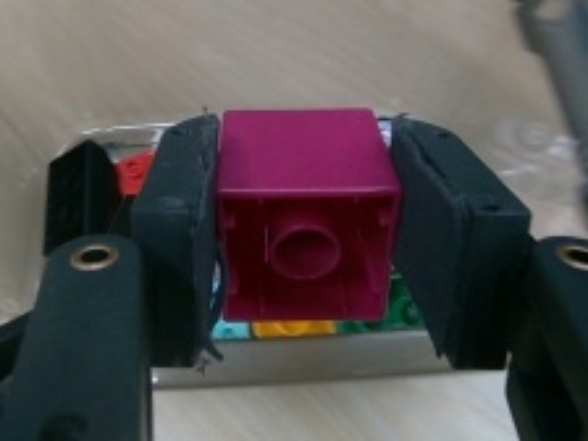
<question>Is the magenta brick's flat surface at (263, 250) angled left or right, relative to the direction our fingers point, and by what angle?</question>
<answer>0°.</answer>
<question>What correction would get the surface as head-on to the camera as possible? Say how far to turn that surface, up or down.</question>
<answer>Turn it 34° up.</answer>
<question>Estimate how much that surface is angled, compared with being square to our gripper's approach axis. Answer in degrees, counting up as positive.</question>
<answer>-4</answer>
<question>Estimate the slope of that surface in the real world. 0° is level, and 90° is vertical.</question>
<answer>53°.</answer>
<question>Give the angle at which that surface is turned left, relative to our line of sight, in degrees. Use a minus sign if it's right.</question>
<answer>-1</answer>
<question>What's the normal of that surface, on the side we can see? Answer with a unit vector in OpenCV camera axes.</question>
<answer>[0.06, 0.52, -0.85]</answer>
